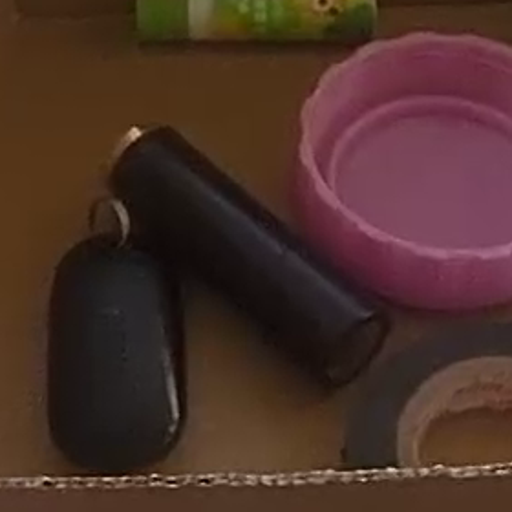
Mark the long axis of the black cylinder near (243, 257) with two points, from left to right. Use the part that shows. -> (118, 148) and (369, 364)
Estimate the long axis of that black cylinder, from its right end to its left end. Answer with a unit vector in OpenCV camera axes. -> x=-0.71, y=-0.61, z=0.34
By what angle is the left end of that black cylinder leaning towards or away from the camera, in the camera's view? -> away from the camera by 20°
